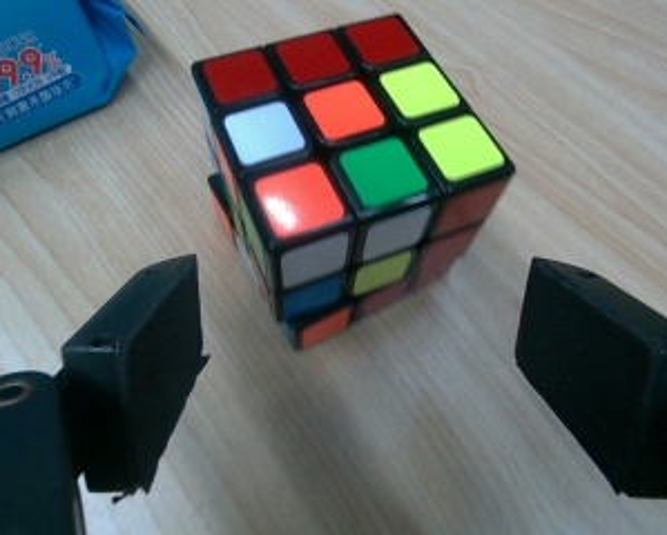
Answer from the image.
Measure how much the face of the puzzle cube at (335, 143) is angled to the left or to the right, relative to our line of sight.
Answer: 7° to the right
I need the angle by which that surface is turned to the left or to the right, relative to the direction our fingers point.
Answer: 3° to the right
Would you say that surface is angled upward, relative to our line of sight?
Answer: yes
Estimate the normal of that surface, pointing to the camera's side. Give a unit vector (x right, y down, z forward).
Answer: (0.09, -0.42, -0.91)
